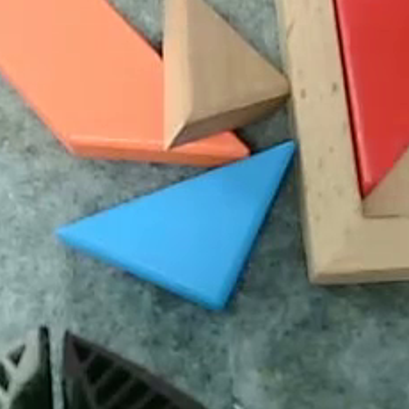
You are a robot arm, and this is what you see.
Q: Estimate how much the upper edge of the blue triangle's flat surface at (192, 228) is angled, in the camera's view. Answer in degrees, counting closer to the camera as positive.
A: -17
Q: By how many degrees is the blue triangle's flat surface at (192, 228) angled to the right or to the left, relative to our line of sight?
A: 2° left
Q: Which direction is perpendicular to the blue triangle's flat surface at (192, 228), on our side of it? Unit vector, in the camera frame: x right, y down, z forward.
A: x=-0.03, y=-0.32, z=-0.95
